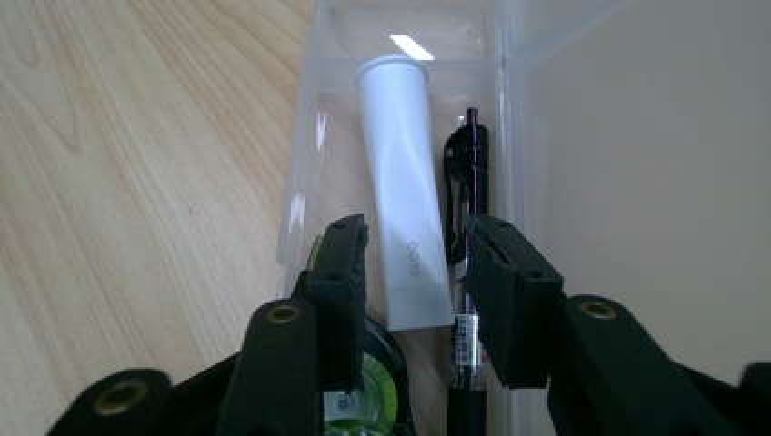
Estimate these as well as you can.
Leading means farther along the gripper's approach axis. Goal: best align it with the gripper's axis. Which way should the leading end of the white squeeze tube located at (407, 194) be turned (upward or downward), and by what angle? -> Turn it 60° down.
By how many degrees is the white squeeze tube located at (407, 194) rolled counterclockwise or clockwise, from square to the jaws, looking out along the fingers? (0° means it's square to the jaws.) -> 8° CCW.
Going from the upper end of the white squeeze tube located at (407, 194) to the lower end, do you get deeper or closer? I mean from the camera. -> Closer.
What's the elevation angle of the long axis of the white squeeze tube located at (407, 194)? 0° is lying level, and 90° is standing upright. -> 3°.
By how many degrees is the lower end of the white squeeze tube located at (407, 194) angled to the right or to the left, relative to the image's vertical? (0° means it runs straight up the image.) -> 8° right.
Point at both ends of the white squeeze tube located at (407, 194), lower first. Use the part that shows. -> (425, 327) and (388, 57)
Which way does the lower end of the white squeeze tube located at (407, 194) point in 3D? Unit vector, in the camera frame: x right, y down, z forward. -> (0.12, 0.97, -0.21)
